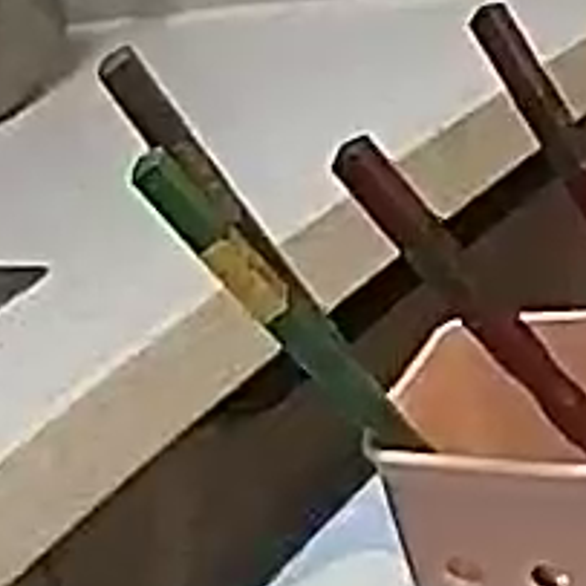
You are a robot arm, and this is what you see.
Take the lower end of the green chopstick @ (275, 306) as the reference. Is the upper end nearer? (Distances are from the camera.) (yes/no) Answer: yes
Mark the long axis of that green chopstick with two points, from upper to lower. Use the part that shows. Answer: (140, 154) and (415, 456)
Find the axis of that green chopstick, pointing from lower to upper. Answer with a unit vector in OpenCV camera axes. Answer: [-0.61, -0.65, -0.45]
